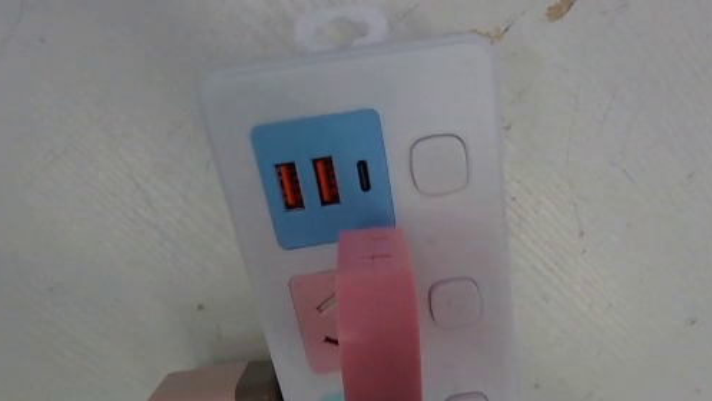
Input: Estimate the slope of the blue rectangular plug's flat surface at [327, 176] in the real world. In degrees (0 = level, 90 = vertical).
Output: 6°
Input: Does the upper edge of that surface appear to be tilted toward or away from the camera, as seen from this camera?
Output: toward
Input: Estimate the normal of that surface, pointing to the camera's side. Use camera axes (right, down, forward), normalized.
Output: [-0.02, 0.22, -0.98]
